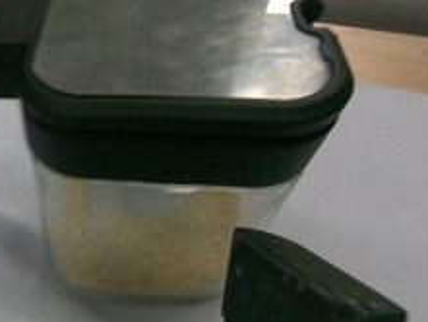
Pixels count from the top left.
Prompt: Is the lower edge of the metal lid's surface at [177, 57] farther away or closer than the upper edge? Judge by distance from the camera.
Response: closer

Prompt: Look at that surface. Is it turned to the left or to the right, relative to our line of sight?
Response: to the right

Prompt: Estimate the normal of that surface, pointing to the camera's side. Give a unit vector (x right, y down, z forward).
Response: x=0.22, y=-0.66, z=-0.72

